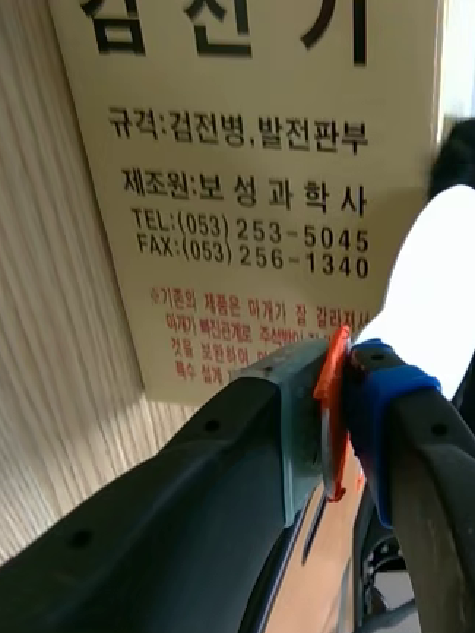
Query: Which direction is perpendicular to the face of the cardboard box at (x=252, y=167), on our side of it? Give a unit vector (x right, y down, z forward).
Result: [-0.43, 0.47, -0.77]
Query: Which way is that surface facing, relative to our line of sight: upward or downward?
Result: Downward
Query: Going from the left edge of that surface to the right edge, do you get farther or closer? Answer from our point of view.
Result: Closer
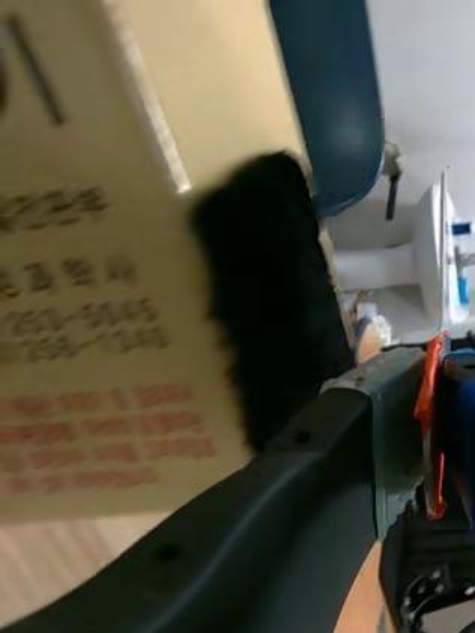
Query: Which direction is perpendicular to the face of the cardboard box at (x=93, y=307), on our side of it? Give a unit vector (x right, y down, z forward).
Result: [-0.35, 0.47, -0.81]
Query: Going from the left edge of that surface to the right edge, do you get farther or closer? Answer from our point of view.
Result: Closer
